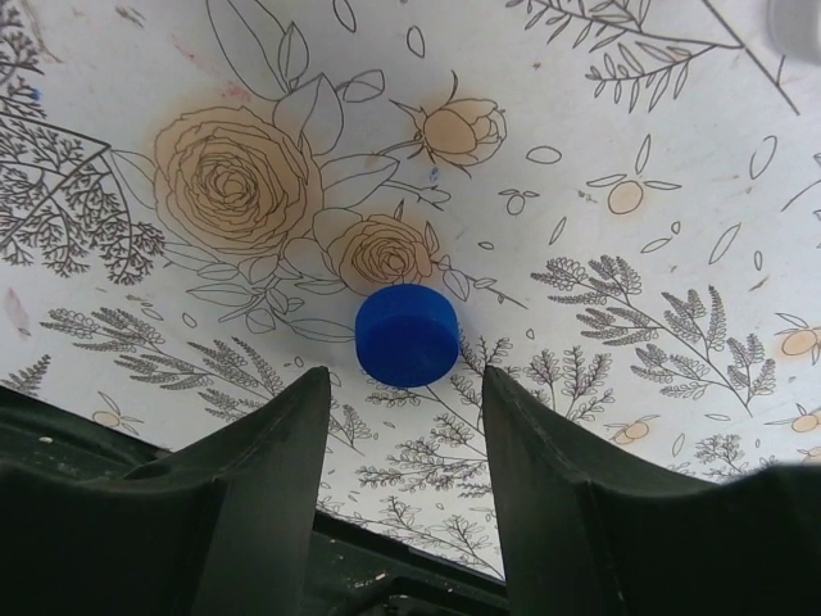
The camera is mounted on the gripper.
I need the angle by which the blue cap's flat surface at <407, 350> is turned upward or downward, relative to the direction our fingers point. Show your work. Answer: Normal (right, down, forward): x=0.05, y=0.53, z=-0.85
Fingers: x=0.01, y=-0.76, z=0.65
Result: up by 17°
